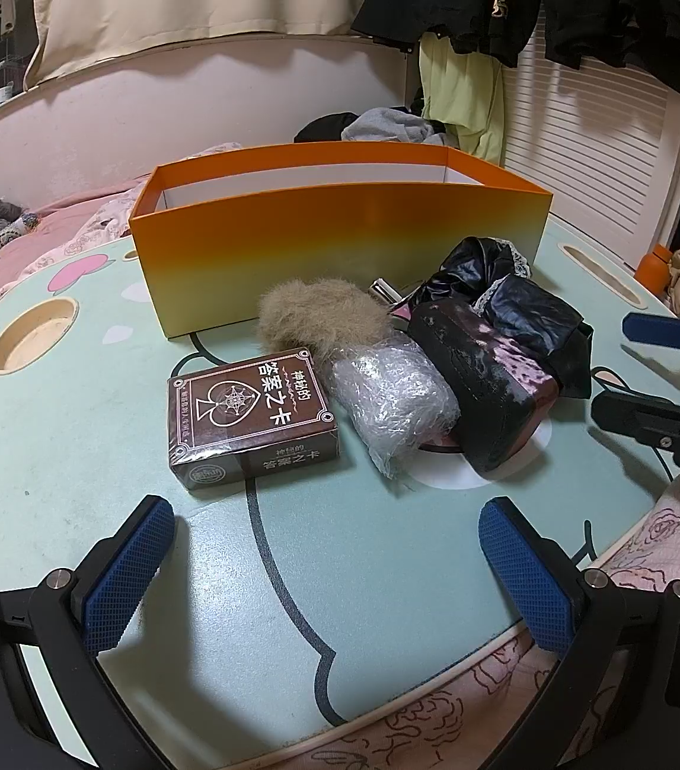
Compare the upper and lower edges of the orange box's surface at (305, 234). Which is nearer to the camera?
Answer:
upper
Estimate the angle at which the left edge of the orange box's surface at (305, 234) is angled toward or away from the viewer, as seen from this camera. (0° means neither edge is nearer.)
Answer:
16 degrees toward
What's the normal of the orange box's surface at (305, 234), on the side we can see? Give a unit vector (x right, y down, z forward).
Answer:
[0.32, 0.72, -0.62]
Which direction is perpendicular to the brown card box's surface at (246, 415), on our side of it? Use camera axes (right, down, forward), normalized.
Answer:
[0.01, -0.64, -0.77]
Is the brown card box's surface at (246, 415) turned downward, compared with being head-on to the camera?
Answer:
no
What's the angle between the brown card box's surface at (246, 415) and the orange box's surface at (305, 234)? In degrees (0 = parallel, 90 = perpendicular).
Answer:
89 degrees
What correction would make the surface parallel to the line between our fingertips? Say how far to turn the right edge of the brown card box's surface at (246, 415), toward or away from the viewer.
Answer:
turn it 2 degrees away from the viewer
